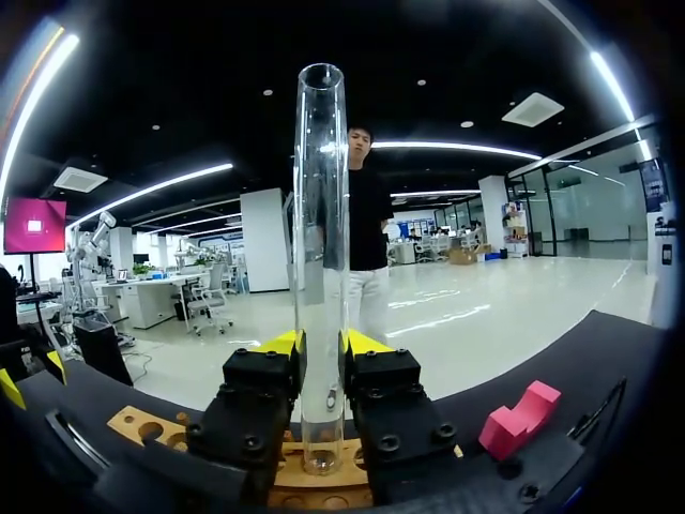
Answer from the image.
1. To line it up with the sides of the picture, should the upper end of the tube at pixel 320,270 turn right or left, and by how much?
0°
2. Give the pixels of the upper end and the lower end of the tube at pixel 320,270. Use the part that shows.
323,63 and 323,473
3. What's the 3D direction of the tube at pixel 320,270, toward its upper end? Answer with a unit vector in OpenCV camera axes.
[0.00, -1.00, -0.05]
